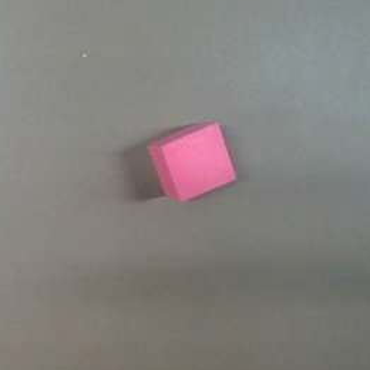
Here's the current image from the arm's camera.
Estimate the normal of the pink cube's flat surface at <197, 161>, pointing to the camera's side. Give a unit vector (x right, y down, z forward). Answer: x=0.27, y=0.09, z=-0.96
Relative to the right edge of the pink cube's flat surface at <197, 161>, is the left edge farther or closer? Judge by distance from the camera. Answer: Closer.
